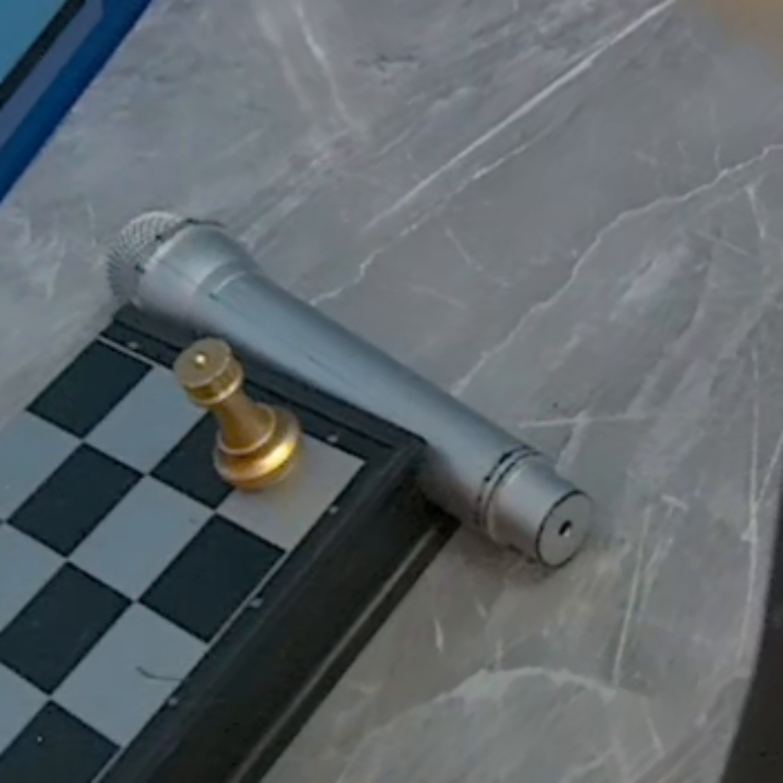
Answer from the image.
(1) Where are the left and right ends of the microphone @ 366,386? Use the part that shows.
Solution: 126,223 and 587,536
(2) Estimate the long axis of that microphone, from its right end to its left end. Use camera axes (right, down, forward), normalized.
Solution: x=-0.64, y=-0.41, z=0.65
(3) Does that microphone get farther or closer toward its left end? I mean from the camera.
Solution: Farther.
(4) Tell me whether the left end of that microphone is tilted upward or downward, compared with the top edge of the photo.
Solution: Upward.
